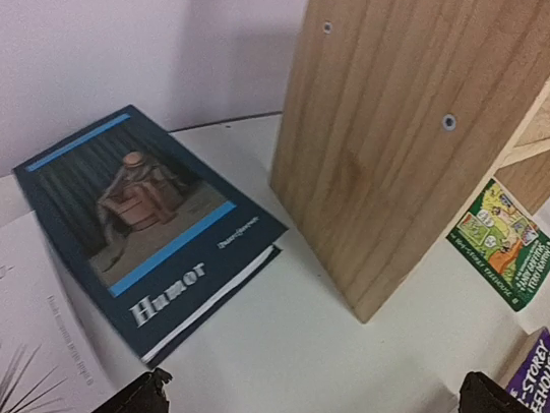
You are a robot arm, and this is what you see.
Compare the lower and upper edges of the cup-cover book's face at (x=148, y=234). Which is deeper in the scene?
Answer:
upper
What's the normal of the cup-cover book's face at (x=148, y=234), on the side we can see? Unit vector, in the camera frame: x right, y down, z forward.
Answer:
(0.14, -0.65, -0.75)
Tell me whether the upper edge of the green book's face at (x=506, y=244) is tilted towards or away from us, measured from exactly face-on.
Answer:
away
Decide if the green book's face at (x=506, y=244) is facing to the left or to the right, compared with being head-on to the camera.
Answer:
right
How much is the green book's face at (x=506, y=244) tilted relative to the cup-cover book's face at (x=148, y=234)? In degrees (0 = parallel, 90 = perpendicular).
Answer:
4 deg
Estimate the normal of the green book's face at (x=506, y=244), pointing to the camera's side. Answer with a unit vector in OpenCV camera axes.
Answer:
(0.08, -0.62, -0.78)
